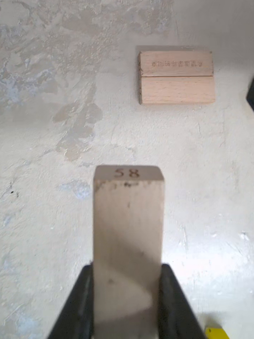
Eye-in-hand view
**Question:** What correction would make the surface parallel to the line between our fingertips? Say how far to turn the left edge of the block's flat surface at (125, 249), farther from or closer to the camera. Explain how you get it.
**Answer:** Normal (right, down, forward): (0.05, 0.29, -0.96)
Line between the fingertips: (1.00, -0.01, 0.01)
Result: turn it farther from the camera by 2°

